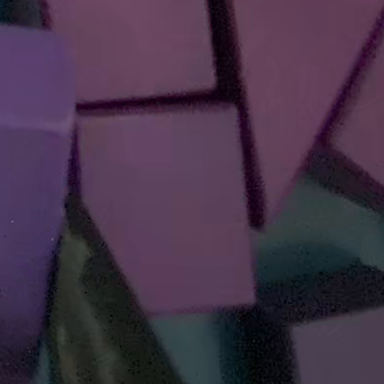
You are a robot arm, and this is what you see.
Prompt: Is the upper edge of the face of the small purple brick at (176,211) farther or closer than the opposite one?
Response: Closer.

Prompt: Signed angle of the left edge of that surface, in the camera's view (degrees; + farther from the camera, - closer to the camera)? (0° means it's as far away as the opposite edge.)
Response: -26

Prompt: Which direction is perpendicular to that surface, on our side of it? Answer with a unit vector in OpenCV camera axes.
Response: (0.44, 0.25, -0.86)

